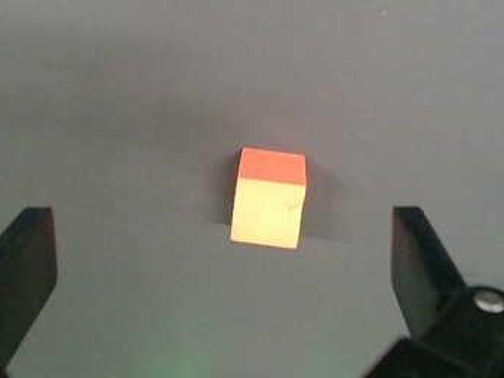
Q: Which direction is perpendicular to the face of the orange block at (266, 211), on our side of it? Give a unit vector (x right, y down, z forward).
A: (-0.01, 0.47, -0.88)
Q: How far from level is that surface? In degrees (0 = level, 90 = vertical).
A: 2 deg.
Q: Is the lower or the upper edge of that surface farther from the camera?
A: The lower edge.
